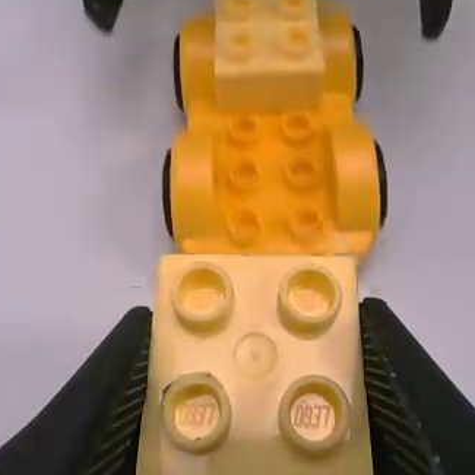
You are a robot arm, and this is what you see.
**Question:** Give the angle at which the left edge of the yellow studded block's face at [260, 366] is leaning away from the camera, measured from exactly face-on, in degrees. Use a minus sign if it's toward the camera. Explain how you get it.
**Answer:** Normal (right, down, forward): [-0.05, -0.40, -0.92]
Result: 1

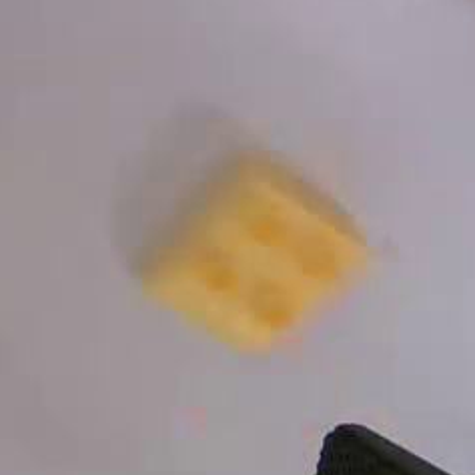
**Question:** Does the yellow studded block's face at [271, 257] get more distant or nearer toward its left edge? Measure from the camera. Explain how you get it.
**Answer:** Normal (right, down, forward): [0.10, 0.49, -0.86]
Result: Nearer

